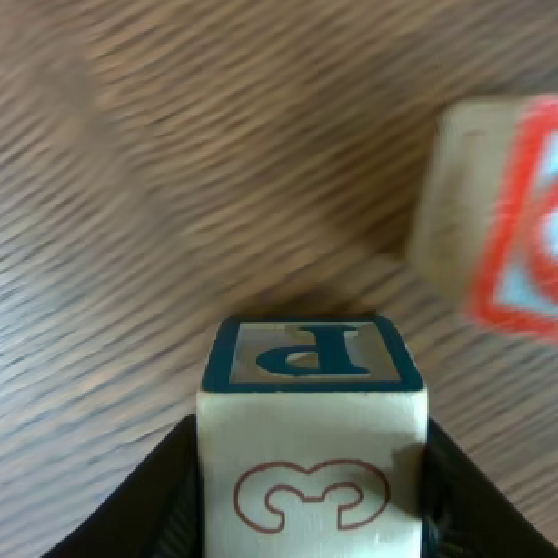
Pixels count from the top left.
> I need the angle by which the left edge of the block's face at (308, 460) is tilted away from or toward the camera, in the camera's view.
4° toward
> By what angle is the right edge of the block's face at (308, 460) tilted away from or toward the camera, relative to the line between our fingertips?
4° away
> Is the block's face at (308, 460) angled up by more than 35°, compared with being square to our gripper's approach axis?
No
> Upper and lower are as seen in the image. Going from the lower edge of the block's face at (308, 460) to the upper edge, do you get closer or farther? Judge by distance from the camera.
Closer
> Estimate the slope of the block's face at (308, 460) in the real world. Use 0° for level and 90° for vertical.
1°
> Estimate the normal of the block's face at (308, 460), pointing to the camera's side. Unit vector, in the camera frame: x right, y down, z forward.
(0.01, 0.26, -0.96)
